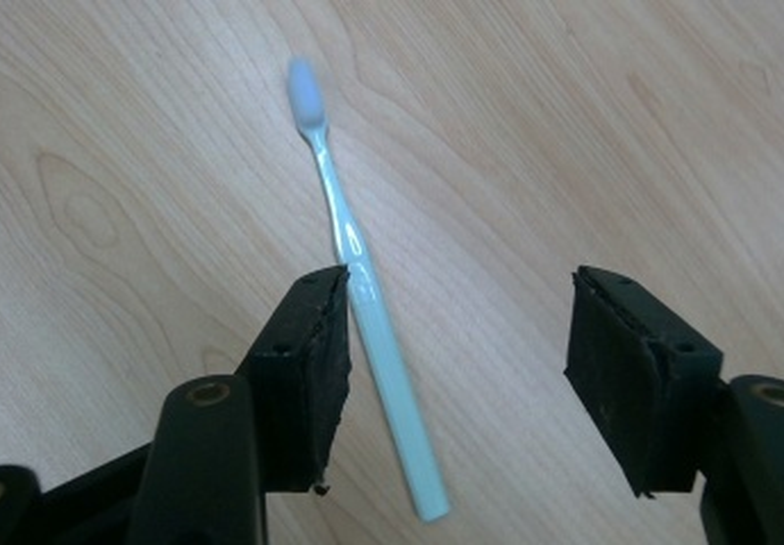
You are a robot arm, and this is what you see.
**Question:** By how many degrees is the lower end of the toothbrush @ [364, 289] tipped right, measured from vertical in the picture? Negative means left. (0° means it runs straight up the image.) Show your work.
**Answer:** Ends: lower [435, 519]; upper [293, 60]
Result: 17

